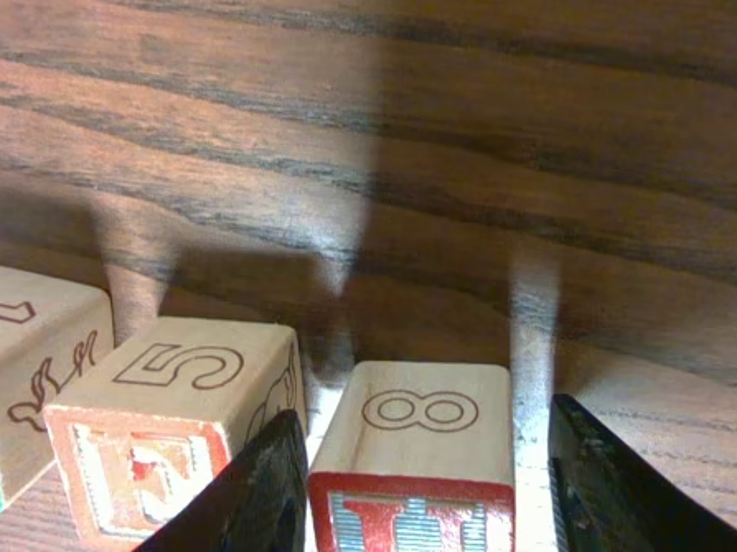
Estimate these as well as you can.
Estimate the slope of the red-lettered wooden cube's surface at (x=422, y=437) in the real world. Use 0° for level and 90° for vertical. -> 86 degrees.
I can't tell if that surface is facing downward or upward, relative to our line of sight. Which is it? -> Up.
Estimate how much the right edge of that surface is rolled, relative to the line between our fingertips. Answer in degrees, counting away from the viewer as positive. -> -2
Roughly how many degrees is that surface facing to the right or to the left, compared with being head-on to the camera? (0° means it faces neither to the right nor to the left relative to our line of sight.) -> Left by 1 degree.
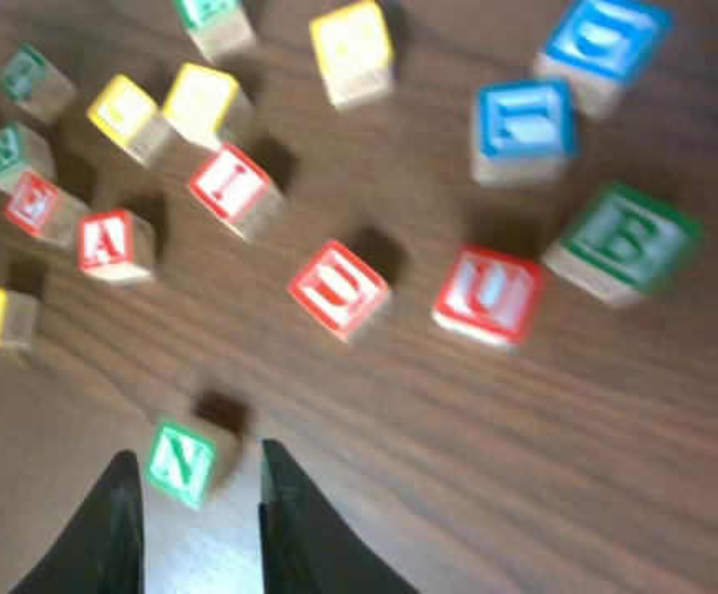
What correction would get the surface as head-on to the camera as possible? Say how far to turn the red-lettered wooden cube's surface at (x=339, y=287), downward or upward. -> Turn it down by 9 degrees.
